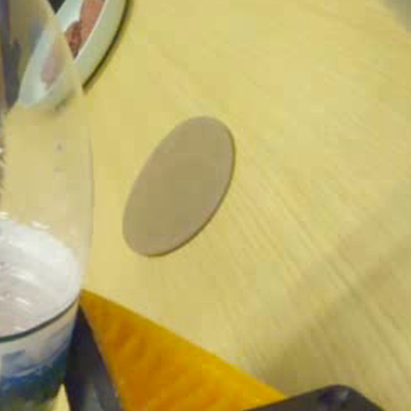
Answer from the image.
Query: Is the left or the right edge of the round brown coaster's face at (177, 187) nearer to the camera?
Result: Right.
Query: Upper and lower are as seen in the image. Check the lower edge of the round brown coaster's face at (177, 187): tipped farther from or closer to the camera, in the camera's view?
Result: Closer.
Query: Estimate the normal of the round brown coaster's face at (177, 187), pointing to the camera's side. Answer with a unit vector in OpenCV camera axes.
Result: [-0.68, -0.36, -0.64]
